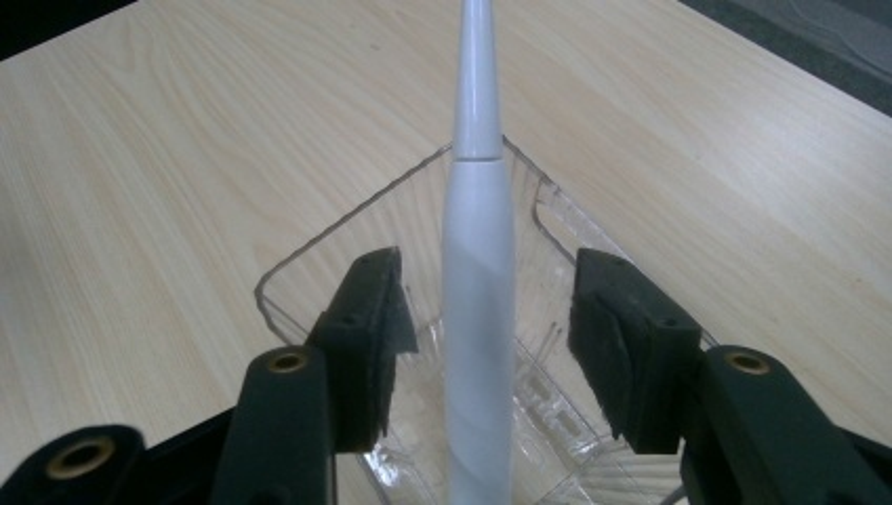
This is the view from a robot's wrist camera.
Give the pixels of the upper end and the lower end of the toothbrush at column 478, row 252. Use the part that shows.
column 478, row 0 and column 477, row 504
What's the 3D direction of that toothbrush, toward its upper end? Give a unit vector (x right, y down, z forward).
(-0.01, -0.99, -0.17)
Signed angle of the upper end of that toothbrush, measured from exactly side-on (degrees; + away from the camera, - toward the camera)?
-12
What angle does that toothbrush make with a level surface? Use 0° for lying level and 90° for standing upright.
37°
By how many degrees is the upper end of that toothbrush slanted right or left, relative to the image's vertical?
0°
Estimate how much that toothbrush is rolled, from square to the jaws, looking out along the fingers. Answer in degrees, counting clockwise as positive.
-1
